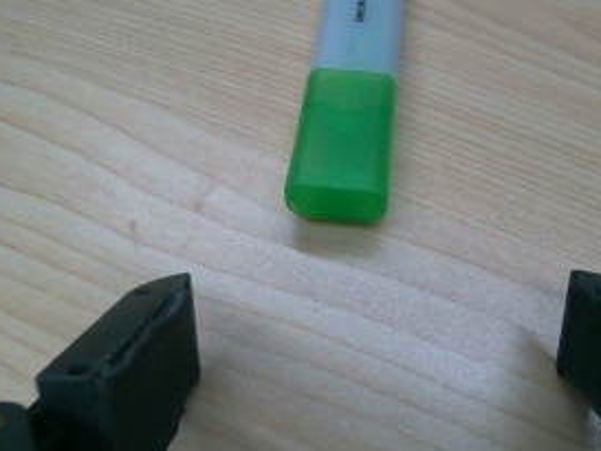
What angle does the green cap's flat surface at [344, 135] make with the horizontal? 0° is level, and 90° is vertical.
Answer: 0°
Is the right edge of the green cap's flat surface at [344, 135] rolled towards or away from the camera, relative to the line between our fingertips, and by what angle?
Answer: 1° towards
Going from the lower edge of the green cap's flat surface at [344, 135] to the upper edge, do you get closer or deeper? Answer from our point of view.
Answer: Deeper
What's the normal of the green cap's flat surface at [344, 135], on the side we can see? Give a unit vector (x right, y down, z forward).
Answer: (-0.07, -0.54, -0.84)
